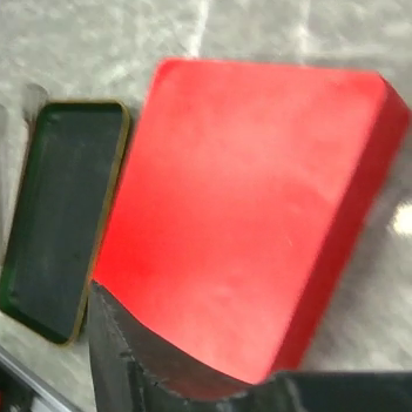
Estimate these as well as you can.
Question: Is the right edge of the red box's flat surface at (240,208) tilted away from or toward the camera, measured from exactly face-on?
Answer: toward the camera

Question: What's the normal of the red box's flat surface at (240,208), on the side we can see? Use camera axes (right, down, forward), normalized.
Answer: x=-0.50, y=-0.13, z=-0.85

